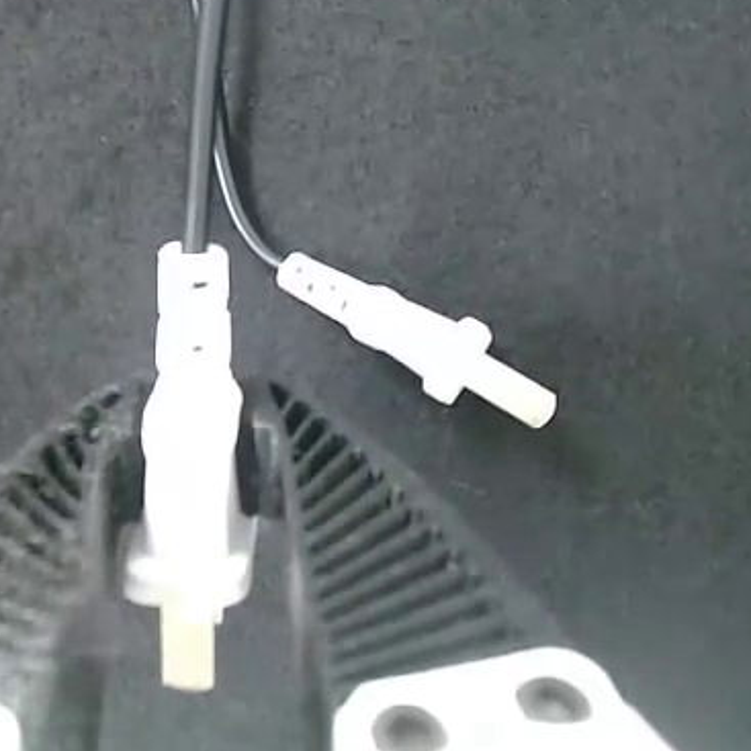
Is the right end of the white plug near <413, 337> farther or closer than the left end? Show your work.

Ends: right <553, 414>; left <281, 265>
Axis, left to right (right, down, forward): (0.82, 0.47, -0.33)
Result: closer

